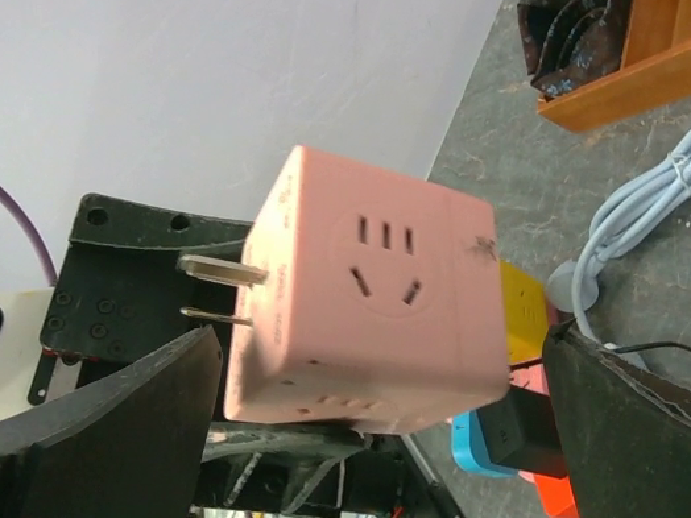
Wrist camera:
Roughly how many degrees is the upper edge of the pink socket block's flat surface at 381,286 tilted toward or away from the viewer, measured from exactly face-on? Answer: 22 deg away from the viewer
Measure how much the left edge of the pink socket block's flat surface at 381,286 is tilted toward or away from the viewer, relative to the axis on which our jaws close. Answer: 24 deg toward the viewer
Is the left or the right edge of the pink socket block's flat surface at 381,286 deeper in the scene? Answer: the right edge
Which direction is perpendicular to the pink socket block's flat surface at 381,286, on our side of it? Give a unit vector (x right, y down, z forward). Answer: x=0.34, y=-0.39, z=-0.86
